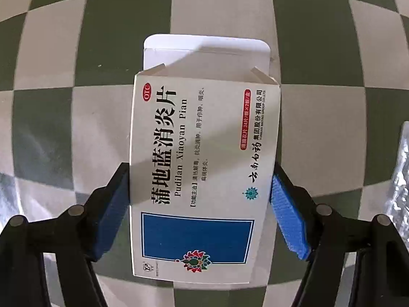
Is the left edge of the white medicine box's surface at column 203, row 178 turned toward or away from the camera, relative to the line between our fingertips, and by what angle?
0 deg.
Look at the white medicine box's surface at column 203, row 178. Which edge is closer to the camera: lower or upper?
The upper edge.
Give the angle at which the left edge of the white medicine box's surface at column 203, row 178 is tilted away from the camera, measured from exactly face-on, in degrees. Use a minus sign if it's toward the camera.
-2
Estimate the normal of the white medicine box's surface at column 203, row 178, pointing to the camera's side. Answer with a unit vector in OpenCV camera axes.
[0.05, 0.18, -0.98]
